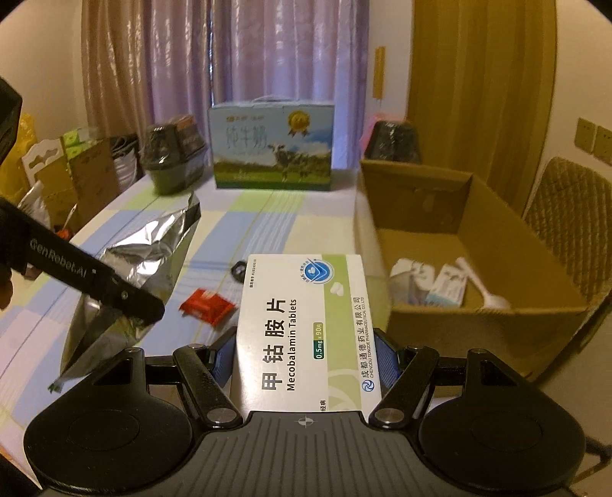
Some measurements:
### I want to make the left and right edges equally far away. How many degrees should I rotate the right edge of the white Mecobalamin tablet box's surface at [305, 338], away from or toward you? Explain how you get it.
Normal (right, down, forward): (0.00, -0.70, -0.71)
Result: 0 deg

